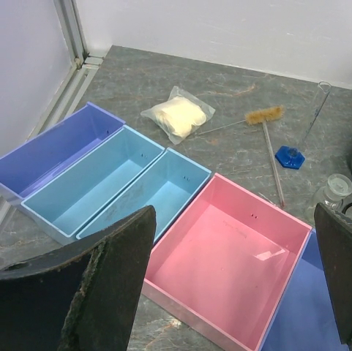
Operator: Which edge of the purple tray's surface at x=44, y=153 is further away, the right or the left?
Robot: the right edge
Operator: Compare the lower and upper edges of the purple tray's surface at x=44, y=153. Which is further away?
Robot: the lower edge
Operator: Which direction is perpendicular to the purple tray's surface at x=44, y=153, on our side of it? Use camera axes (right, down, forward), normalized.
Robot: [0.80, 0.45, -0.38]
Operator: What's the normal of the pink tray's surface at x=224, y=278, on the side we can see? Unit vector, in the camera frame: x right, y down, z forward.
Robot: [0.02, -0.60, -0.80]
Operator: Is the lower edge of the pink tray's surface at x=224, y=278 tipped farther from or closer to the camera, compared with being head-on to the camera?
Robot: closer to the camera
